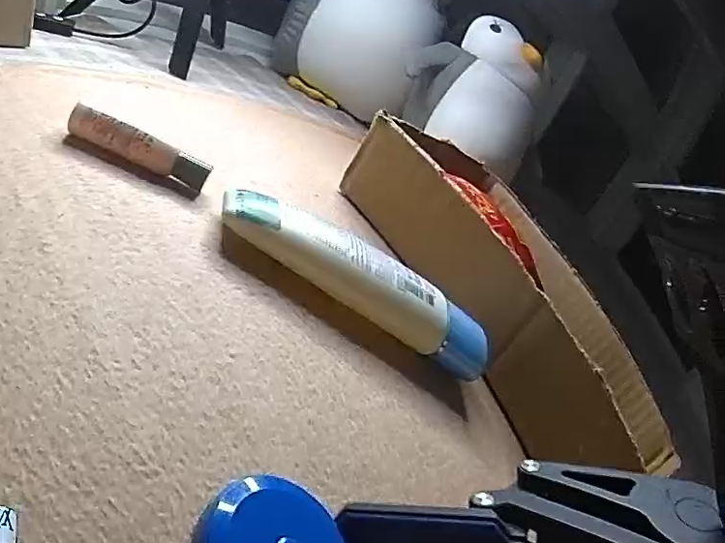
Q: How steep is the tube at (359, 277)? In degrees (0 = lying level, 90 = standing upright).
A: 1°
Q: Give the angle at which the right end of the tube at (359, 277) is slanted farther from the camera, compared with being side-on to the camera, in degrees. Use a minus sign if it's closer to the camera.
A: 17
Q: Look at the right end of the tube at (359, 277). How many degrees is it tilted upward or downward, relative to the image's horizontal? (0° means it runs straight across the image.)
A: Down by 34°
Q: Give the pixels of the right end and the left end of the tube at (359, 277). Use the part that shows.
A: (483, 372) and (224, 198)
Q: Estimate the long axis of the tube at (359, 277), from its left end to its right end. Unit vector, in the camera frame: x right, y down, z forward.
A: x=0.83, y=0.49, z=0.28
